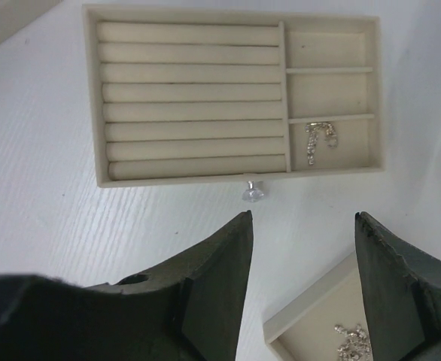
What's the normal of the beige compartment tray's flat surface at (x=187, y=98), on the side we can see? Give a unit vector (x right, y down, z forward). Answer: x=-0.05, y=0.04, z=-1.00
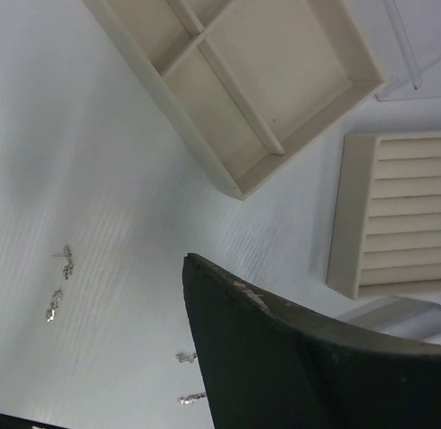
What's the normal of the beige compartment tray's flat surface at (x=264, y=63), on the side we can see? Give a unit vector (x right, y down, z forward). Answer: x=0.45, y=0.23, z=-0.86
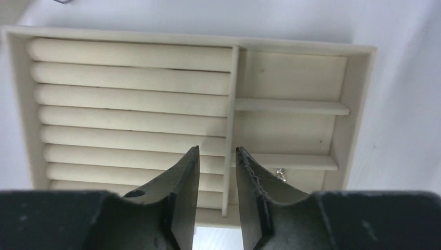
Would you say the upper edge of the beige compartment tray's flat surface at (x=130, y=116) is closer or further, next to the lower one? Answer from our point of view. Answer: Closer
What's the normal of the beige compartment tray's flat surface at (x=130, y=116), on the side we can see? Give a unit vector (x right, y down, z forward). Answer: x=-0.03, y=0.27, z=-0.96
